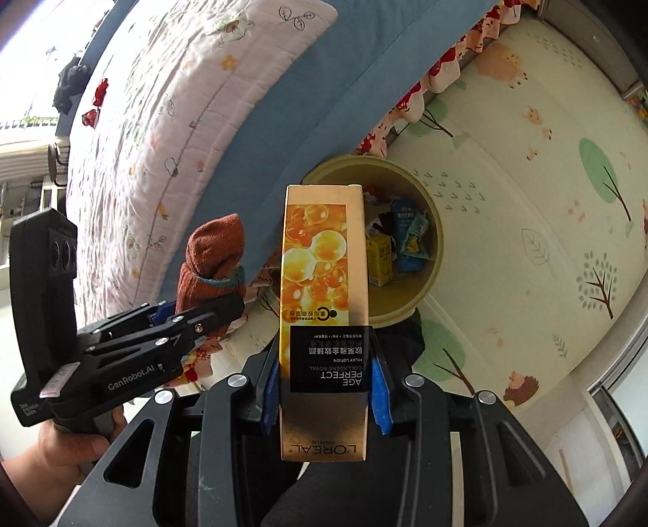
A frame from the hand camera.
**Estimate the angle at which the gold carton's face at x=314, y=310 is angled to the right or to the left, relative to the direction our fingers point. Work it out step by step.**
Normal (right, down, forward): [0.03, -0.24, -0.97]
Fingers: [-0.01, -0.22, 0.98]
Result: 1° right

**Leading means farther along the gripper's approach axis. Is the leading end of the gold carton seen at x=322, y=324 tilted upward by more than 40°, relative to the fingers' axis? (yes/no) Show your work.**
Ends: upper x=322, y=184; lower x=323, y=462
Axis, lower to upper (right, down, forward): [0.00, -0.97, 0.24]
Fingers: [-0.01, -0.22, 0.98]
Result: yes

